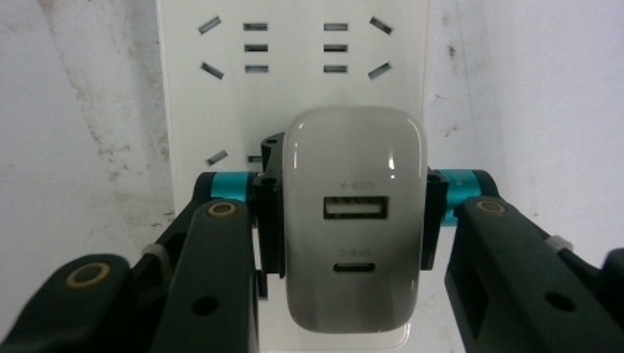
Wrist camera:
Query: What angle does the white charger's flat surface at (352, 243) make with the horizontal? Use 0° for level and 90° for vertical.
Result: 4 deg
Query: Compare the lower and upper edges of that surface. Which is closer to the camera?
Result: the upper edge
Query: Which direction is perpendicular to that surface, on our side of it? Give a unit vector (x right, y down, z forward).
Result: [-0.03, 0.15, -0.99]
